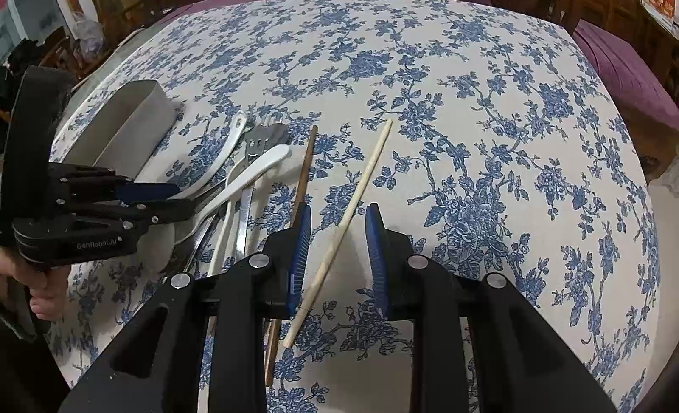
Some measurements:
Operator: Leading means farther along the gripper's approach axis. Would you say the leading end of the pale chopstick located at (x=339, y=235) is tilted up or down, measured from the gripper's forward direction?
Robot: up
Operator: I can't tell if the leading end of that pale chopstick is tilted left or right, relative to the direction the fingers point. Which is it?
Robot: right
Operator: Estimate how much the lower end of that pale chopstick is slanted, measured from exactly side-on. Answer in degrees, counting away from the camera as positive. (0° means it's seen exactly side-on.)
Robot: -20
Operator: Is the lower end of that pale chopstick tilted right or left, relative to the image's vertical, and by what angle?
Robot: 25° left
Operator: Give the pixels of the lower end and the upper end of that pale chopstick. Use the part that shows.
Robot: (x=284, y=346) and (x=390, y=118)
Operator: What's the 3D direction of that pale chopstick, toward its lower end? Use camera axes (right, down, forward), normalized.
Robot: x=-0.40, y=0.84, z=-0.37
